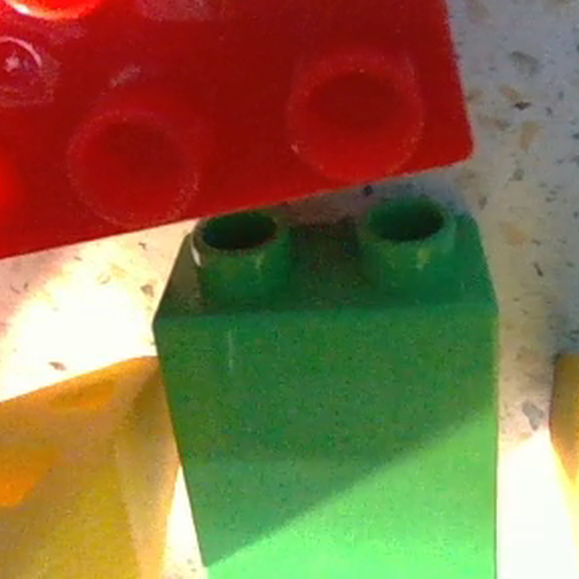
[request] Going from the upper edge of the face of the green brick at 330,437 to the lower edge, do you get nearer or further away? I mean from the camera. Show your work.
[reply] Normal (right, down, forward): x=-0.08, y=0.58, z=-0.81
Result: further away
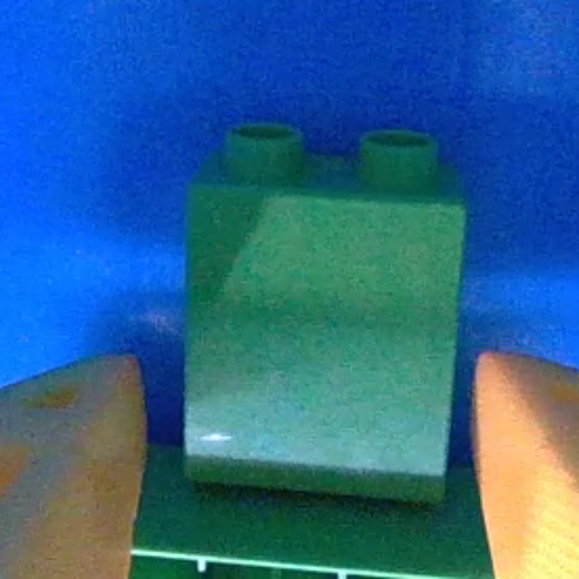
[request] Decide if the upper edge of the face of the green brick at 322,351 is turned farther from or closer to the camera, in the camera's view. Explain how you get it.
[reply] Normal (right, down, forward): x=-0.12, y=0.41, z=-0.90
Result: closer to the camera
